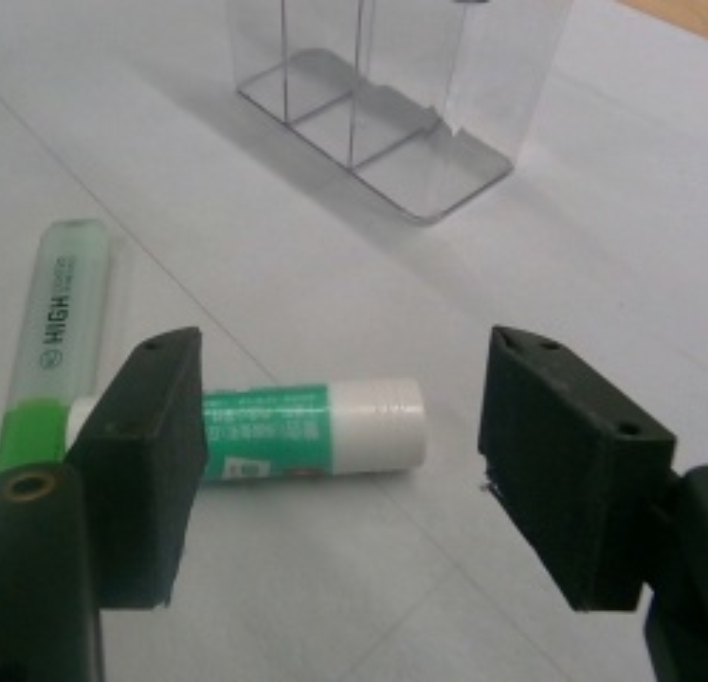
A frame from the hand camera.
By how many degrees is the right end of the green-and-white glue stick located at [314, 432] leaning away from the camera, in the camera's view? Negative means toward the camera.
4
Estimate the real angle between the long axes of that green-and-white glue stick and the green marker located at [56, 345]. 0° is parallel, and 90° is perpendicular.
90°
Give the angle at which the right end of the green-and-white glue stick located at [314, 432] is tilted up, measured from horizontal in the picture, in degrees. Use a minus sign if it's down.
2
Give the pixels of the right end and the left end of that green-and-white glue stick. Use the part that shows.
[426, 428] and [205, 435]
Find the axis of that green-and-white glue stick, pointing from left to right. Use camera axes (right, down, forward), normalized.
x=0.99, y=-0.03, z=0.14
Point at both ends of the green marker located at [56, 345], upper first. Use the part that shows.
[86, 219] and [26, 474]
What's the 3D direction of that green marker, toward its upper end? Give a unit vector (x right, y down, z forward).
x=-0.10, y=-0.80, z=0.59
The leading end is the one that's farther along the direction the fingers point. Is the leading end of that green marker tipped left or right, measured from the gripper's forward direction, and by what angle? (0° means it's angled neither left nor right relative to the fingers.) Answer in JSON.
{"direction": "left", "degrees": 2}
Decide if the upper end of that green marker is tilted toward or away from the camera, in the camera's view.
away
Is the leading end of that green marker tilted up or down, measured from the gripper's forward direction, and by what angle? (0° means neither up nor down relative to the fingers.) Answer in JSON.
{"direction": "up", "degrees": 35}
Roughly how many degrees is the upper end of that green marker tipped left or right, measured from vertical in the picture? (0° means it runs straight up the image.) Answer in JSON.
{"direction": "right", "degrees": 13}
